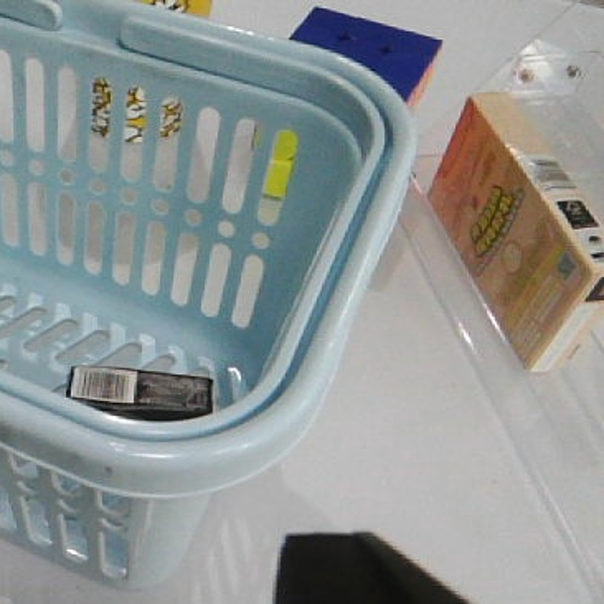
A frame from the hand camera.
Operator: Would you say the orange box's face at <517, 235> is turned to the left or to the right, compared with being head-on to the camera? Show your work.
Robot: Normal (right, down, forward): (-0.93, 0.08, -0.36)
Result: to the left
